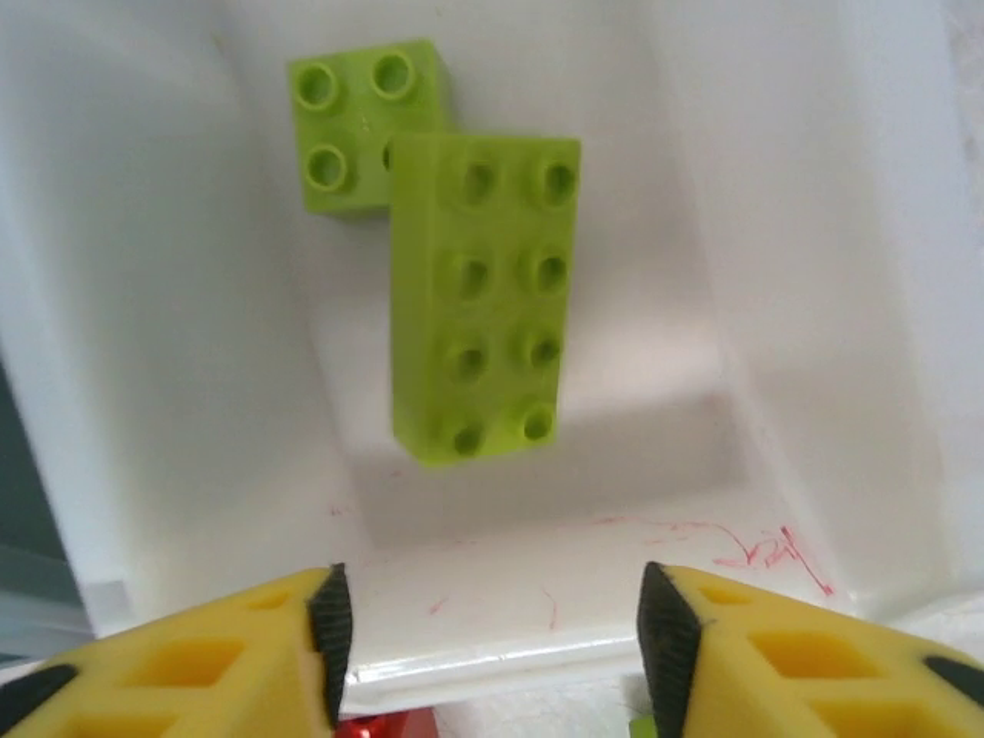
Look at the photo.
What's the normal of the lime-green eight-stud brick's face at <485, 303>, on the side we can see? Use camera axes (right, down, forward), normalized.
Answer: [0.44, 0.18, -0.88]
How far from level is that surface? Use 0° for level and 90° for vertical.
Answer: 32 degrees
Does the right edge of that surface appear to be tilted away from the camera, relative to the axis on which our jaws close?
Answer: yes
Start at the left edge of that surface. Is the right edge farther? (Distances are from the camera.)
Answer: yes
